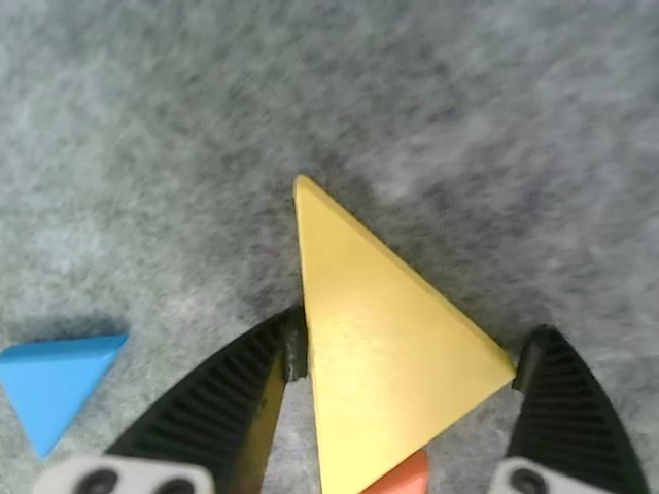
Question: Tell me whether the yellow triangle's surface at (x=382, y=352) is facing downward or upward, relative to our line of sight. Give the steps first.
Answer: Normal (right, down, forward): (-0.11, 0.36, -0.93)
Result: Down.

